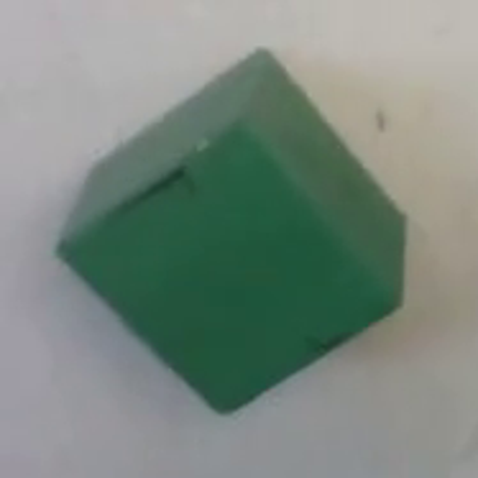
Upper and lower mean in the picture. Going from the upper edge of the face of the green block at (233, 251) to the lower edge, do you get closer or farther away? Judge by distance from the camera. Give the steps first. Normal (right, down, forward): x=-0.14, y=0.39, z=-0.91
Result: farther away
